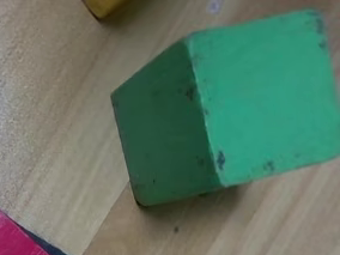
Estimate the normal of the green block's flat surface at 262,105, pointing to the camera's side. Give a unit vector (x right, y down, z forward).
(0.53, -0.25, -0.81)

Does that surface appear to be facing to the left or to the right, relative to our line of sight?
Right

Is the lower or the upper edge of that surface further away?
Upper

